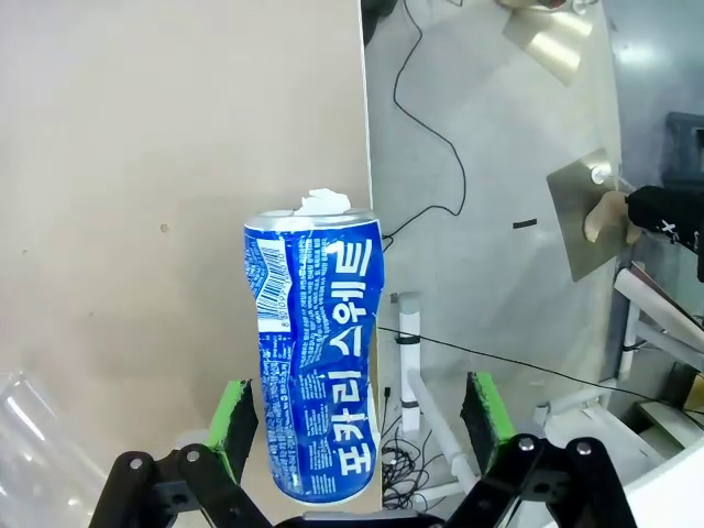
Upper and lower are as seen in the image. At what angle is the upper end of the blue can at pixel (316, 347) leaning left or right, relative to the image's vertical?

3° left

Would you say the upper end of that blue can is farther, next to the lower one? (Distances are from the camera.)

nope

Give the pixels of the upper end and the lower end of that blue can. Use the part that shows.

(310, 189) and (325, 504)

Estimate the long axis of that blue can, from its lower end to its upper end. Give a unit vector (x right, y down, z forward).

[-0.01, -0.97, -0.23]

